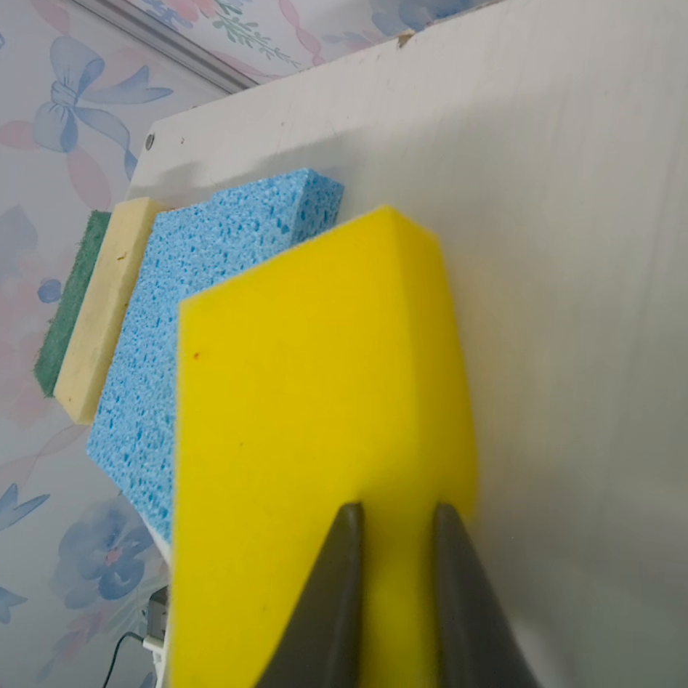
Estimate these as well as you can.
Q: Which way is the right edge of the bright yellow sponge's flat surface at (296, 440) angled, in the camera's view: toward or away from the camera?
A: toward the camera
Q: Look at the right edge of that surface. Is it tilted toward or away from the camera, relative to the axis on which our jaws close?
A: toward the camera
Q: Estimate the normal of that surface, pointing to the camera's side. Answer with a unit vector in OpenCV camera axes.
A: [-0.64, -0.15, -0.76]
